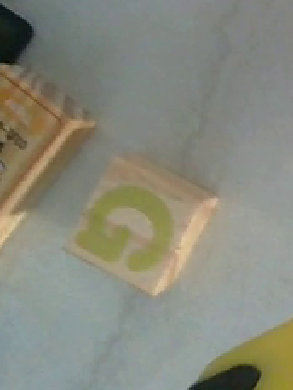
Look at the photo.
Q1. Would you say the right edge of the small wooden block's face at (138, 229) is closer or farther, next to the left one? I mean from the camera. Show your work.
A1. Normal (right, down, forward): x=-0.42, y=0.07, z=-0.90
Result: closer

